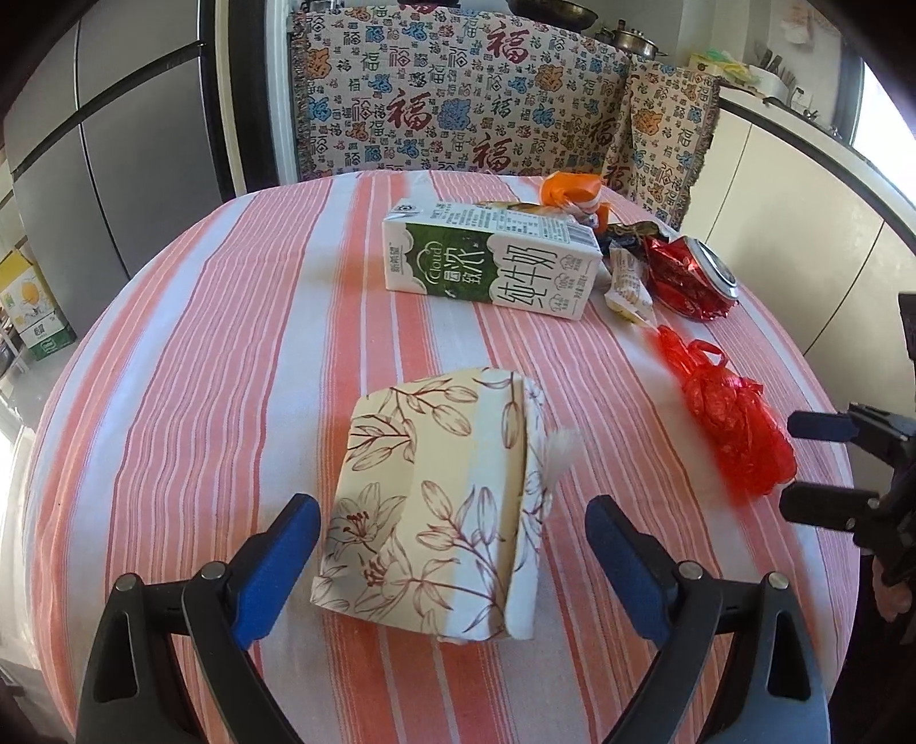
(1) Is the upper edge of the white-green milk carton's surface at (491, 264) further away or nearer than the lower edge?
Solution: Nearer.
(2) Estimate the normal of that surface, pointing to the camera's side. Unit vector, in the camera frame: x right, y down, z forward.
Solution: x=-0.13, y=0.72, z=-0.68
